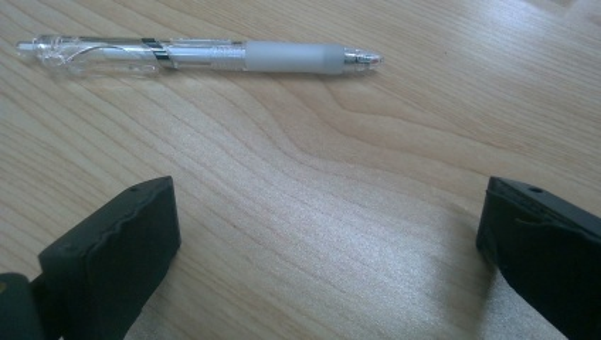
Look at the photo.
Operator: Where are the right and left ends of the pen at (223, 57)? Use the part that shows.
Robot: (382, 60) and (19, 53)
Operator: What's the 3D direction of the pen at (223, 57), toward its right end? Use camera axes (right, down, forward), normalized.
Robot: [1.00, 0.04, -0.04]
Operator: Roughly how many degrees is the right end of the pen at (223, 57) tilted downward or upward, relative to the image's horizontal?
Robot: 1 deg down
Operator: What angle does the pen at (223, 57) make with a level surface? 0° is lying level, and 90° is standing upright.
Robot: 1 deg
